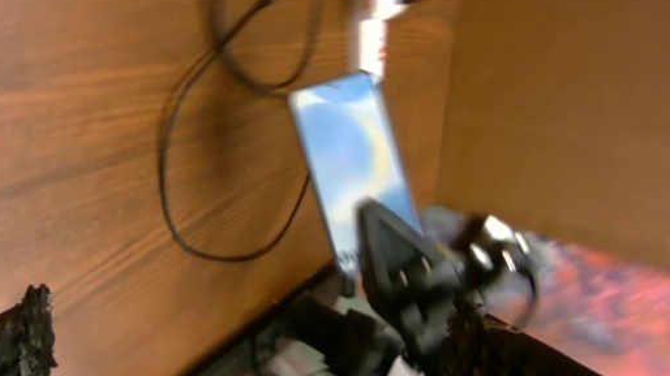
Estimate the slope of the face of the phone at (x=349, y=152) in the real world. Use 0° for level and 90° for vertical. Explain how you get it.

Normal (right, down, forward): x=0.23, y=0.08, z=-0.97
Up: x=0.83, y=0.25, z=-0.50
Result: 46 degrees

